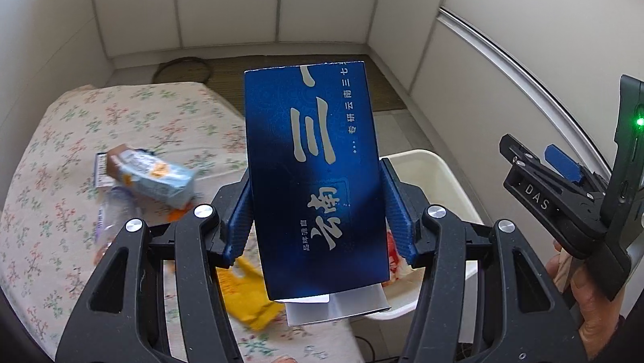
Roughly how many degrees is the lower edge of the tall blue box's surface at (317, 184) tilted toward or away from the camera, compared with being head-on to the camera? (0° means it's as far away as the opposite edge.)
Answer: 4 degrees away
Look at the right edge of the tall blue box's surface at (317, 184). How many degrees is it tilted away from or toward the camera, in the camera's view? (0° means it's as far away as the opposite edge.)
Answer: 6 degrees away
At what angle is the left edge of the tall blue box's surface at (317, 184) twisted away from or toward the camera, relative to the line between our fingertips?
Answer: 6 degrees toward
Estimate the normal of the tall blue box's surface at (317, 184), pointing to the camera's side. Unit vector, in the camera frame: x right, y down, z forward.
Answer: [0.12, 0.06, -0.99]
